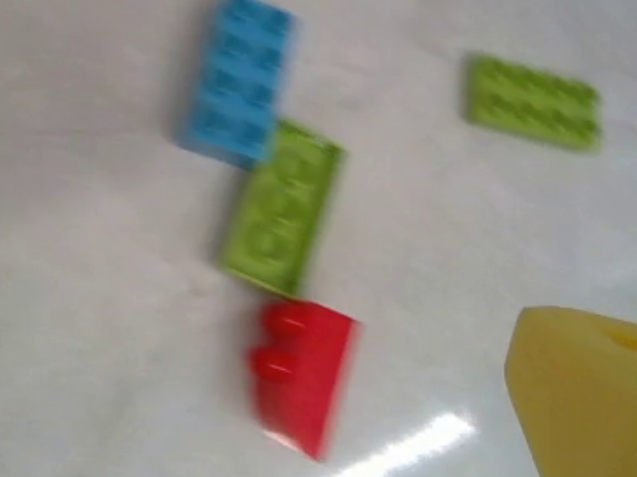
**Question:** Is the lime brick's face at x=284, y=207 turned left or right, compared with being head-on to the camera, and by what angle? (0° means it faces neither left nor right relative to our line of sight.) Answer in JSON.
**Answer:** {"direction": "right", "degrees": 21}

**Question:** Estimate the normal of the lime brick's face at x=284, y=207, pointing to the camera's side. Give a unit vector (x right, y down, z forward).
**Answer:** (0.40, -0.08, -0.91)

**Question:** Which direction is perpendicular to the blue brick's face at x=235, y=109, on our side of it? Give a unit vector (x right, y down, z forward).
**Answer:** (0.44, -0.10, -0.89)

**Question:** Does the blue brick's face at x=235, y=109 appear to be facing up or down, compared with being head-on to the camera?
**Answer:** Up

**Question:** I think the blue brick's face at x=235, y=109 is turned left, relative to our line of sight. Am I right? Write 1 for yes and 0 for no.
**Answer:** 0

